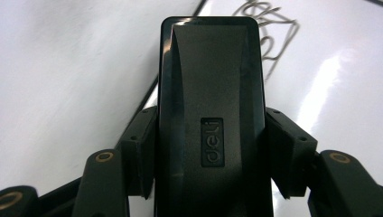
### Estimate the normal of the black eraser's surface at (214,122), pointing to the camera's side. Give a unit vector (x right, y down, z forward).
(0.01, -0.20, -0.98)

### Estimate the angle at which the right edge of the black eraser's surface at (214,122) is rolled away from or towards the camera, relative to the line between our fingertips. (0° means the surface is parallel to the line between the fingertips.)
Away by 1°.

